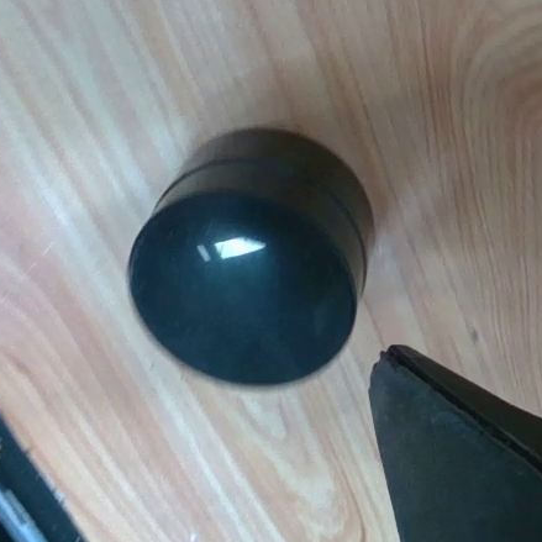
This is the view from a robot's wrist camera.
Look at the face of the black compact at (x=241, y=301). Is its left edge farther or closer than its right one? farther
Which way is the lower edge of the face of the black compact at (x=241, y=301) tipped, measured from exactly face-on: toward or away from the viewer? away from the viewer
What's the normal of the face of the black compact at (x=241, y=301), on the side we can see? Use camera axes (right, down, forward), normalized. (-0.18, 0.49, -0.85)
